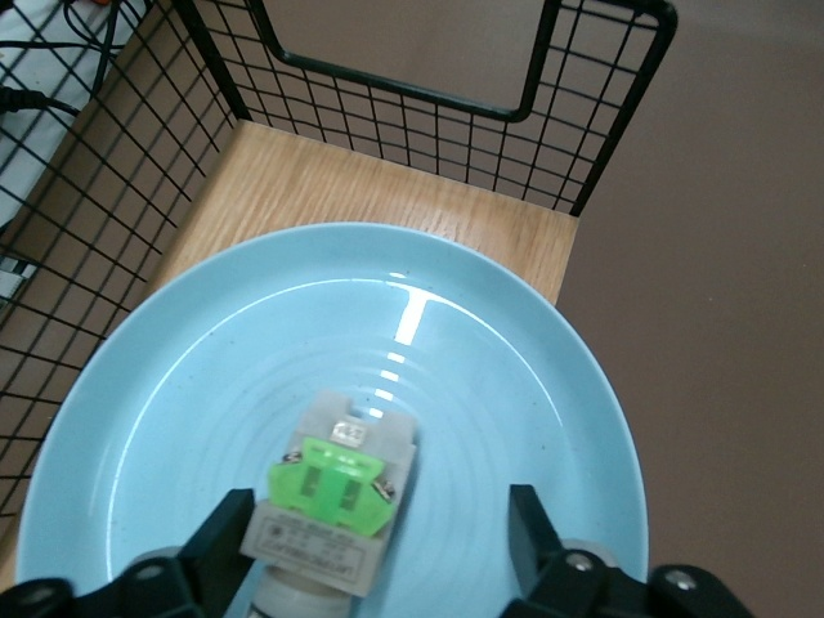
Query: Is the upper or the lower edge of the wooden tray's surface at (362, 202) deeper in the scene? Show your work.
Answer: Normal (right, down, forward): x=-0.02, y=-0.32, z=-0.95
Result: the upper edge
